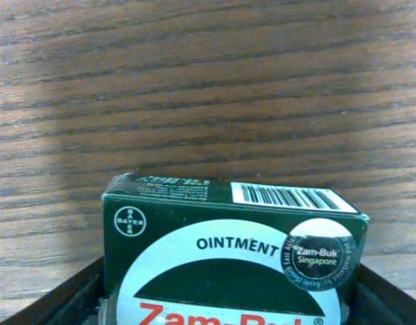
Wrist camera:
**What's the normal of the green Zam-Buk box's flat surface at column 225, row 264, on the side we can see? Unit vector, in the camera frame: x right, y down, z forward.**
x=-0.05, y=0.13, z=-0.99

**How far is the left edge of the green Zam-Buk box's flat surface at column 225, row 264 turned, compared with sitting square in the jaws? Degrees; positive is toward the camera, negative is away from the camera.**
-1

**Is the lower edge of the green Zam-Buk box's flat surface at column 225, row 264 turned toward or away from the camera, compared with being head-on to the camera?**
away

